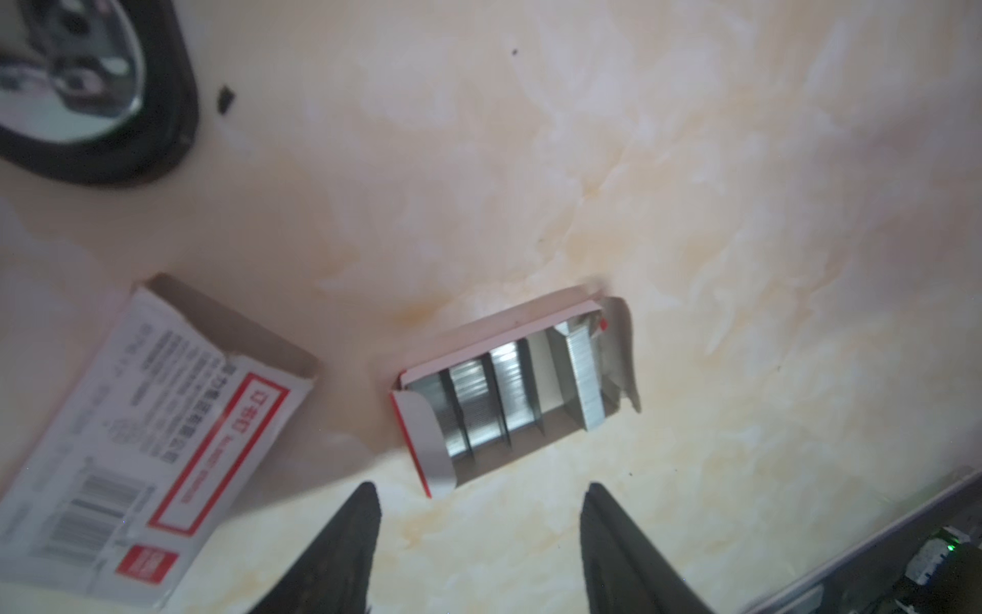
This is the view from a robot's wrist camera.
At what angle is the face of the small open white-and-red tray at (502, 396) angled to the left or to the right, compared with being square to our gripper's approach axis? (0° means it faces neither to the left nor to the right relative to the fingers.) right by 17 degrees
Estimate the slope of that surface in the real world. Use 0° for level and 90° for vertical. 0 degrees
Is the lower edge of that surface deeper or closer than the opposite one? deeper
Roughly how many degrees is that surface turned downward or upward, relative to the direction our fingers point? up by 10 degrees
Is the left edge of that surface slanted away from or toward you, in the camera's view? toward
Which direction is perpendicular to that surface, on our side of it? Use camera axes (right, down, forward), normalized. x=0.34, y=0.28, z=-0.90
